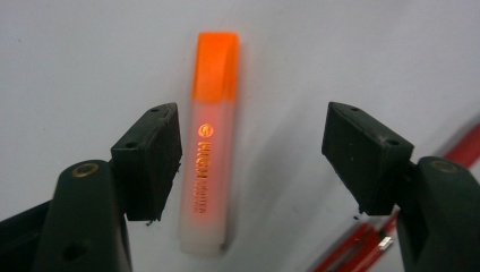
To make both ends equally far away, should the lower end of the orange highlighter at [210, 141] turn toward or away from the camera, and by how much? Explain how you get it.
Ends: lower [200, 254]; upper [219, 31]
Axis, upper to lower (right, down, forward): [-0.07, 0.99, -0.11]
Result: Turn it 5° away from the camera
